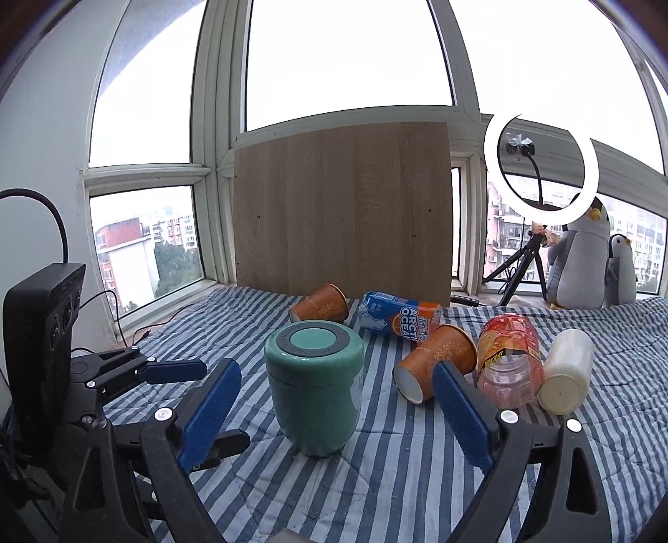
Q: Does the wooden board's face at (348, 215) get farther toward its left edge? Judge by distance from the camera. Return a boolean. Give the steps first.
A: Normal (right, down, forward): [-0.33, 0.15, -0.93]
Result: true
